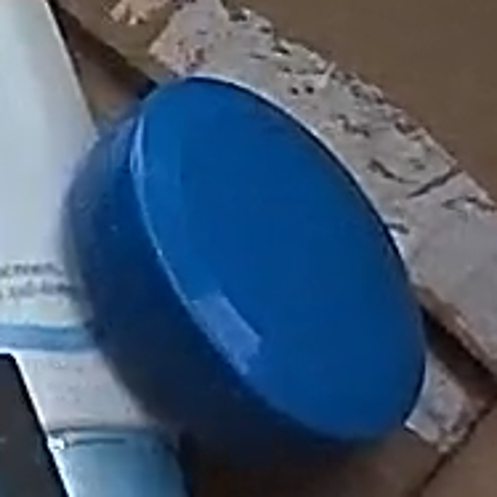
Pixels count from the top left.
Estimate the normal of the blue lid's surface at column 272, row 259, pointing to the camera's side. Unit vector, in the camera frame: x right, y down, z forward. [0.66, -0.50, -0.56]
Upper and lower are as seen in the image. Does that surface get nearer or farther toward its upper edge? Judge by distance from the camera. farther
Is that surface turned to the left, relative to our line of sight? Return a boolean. false
